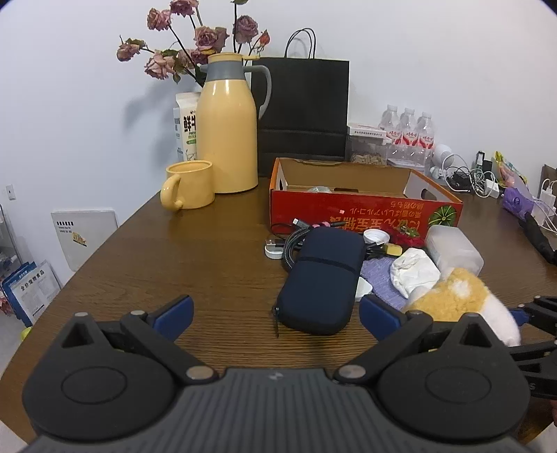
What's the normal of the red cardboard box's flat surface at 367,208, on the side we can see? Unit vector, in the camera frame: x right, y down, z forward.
[-0.03, 0.49, -0.87]

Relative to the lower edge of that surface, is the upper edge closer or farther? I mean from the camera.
closer

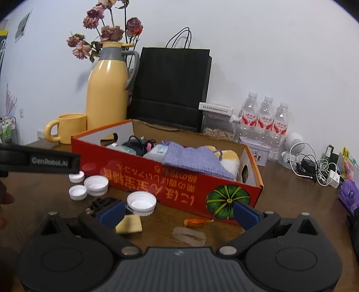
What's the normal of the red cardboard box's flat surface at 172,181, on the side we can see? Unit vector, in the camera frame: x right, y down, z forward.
[-0.27, 0.28, -0.92]

